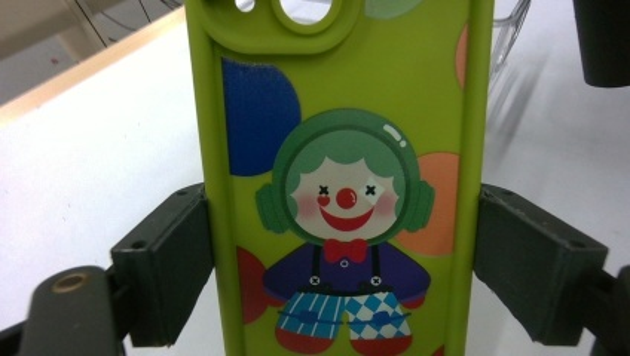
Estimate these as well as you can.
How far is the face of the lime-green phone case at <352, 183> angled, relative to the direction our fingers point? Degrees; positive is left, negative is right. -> 1
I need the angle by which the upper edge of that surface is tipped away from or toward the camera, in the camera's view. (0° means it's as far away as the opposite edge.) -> 10° toward
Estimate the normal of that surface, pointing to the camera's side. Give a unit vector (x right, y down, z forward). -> [-0.02, 0.15, -0.99]
